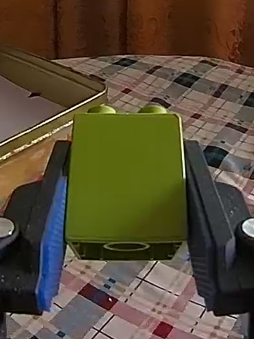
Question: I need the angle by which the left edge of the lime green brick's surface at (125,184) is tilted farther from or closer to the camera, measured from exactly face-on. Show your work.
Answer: Normal (right, down, forward): [-0.03, -0.34, -0.94]
Result: Farther from the camera by 2 degrees

